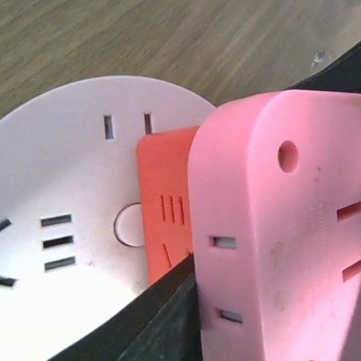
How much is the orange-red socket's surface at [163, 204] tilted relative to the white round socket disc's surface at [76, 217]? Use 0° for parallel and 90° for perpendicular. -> 86 deg
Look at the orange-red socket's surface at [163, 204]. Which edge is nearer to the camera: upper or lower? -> the upper edge
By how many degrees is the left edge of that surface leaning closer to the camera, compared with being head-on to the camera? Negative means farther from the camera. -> -66
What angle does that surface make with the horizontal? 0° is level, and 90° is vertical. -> 86 deg
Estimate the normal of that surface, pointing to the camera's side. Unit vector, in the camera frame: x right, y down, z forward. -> (-0.89, 0.11, -0.45)
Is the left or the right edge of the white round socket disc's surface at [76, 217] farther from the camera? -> the right edge
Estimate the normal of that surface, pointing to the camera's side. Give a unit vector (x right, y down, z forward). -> (0.38, 0.04, -0.92)
